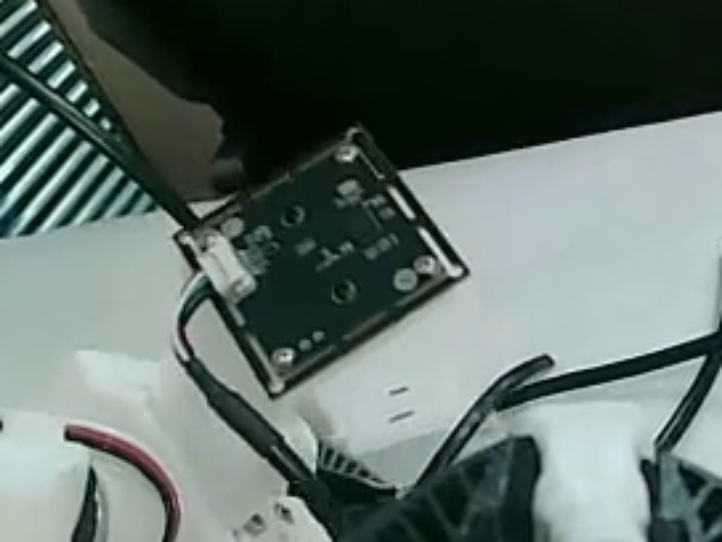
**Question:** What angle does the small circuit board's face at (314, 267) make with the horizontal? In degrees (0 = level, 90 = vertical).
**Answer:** 36°

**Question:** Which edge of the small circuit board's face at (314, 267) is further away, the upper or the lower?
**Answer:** upper

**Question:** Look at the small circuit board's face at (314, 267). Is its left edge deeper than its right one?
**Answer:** yes

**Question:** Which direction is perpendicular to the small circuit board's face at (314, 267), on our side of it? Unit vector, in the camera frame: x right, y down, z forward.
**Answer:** x=-0.41, y=-0.26, z=-0.87

